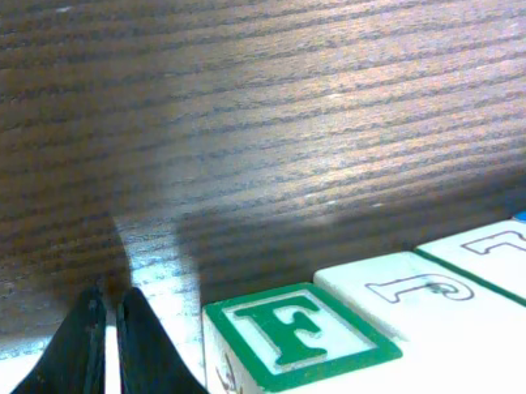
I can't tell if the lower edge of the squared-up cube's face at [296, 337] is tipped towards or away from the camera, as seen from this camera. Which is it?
towards
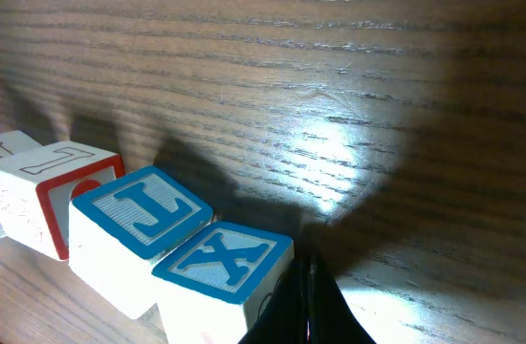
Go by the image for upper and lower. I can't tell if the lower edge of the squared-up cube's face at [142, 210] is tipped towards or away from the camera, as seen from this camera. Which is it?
towards
